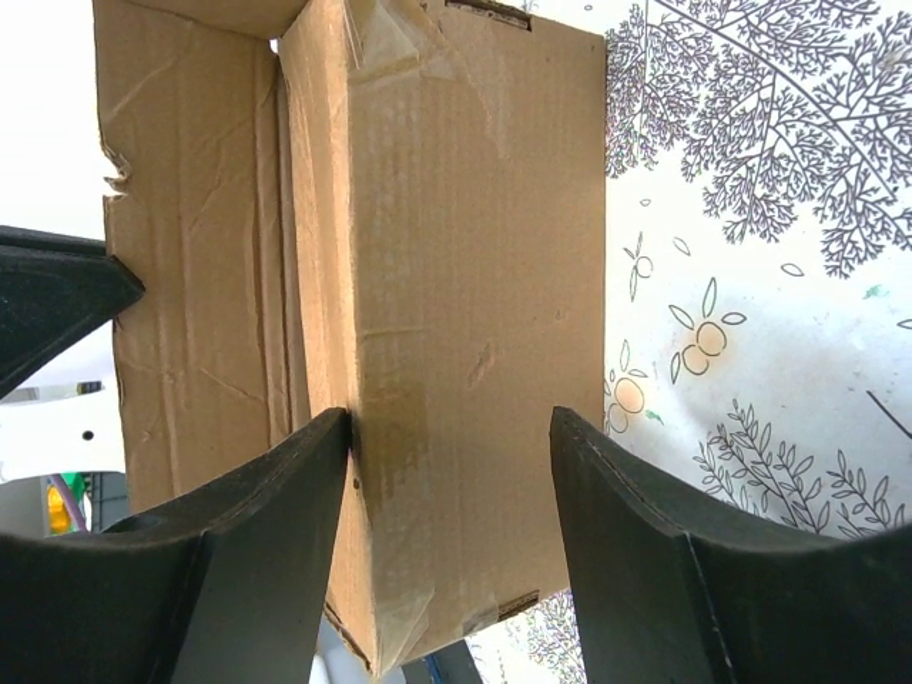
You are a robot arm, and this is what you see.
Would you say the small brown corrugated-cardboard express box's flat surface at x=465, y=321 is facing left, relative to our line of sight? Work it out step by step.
Normal (right, down, forward): (0.57, 0.10, -0.82)
Result: no
